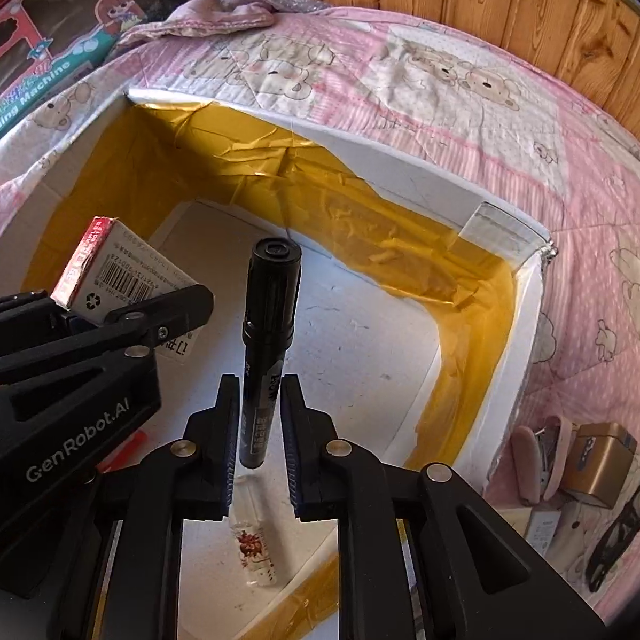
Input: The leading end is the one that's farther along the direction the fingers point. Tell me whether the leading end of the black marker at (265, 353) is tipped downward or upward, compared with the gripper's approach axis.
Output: down
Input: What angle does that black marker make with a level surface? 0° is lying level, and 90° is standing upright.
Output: 53 degrees
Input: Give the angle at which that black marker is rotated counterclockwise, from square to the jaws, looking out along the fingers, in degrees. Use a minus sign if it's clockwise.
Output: -3
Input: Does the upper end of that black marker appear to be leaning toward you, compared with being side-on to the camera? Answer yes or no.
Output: yes
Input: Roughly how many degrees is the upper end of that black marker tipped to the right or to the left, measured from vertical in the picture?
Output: right by 7 degrees
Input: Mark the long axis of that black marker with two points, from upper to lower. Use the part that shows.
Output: (278, 236) and (251, 468)
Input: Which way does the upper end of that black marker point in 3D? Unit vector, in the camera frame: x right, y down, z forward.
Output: x=0.18, y=-0.76, z=-0.62
